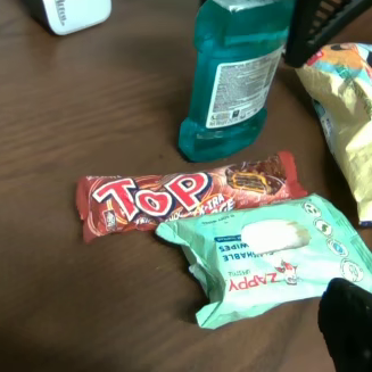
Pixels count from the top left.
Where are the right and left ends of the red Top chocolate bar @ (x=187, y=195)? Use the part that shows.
(x=303, y=175) and (x=77, y=213)
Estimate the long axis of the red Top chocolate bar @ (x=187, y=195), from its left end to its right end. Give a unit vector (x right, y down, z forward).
(0.95, -0.16, 0.26)
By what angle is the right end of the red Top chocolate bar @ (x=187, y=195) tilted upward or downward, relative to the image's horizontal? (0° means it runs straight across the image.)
Up by 10 deg
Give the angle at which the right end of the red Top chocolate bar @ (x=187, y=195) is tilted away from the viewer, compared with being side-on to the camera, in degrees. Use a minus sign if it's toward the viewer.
16
